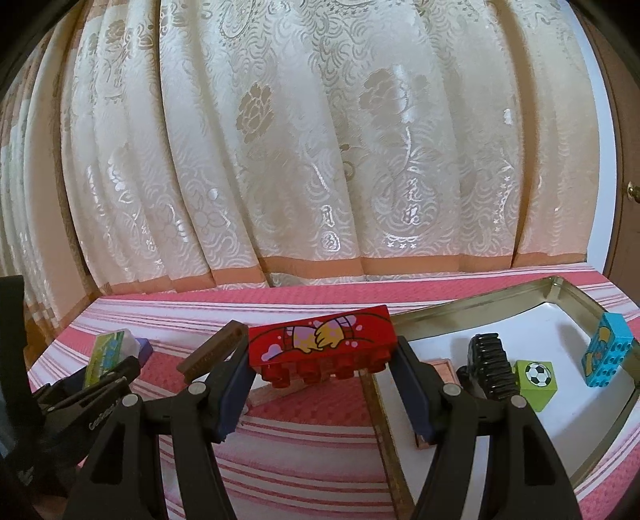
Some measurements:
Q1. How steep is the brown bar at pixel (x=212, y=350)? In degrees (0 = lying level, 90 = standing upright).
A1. 4°

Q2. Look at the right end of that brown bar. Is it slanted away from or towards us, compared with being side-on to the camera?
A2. away

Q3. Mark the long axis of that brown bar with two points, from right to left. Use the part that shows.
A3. (x=244, y=323) and (x=181, y=378)

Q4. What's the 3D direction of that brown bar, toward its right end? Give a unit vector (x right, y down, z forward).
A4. (0.41, -0.34, 0.85)

